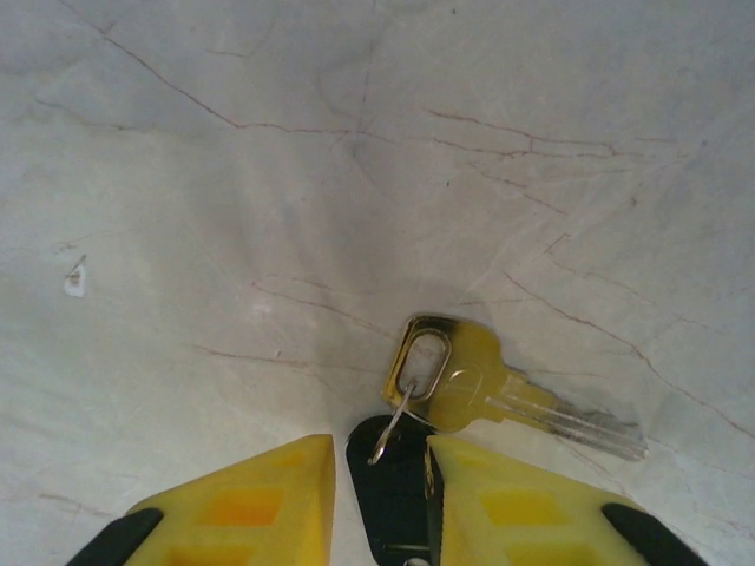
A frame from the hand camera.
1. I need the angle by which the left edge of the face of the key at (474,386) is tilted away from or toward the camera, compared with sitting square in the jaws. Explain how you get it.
Normal (right, down, forward): (-0.18, 0.31, -0.93)
Line between the fingertips: (1.00, -0.01, 0.00)
Result: 11° away
